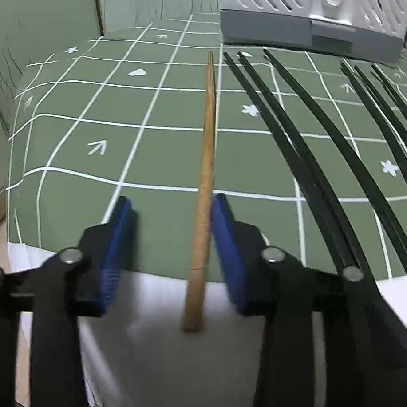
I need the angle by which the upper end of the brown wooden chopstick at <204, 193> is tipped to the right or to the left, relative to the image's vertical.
To the right by 5 degrees
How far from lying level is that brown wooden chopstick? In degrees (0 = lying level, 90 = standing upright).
0 degrees
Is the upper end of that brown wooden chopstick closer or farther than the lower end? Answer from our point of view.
Farther
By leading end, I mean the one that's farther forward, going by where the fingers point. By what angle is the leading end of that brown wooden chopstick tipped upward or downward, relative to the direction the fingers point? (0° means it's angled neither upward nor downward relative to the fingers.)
Upward by 26 degrees
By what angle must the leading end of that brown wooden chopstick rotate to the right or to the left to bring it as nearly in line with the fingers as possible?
Turn it to the left by 10 degrees
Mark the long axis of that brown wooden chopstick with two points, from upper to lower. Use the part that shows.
<212, 52> and <190, 332>
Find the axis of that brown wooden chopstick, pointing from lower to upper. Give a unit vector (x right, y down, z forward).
[0.06, -0.81, 0.58]
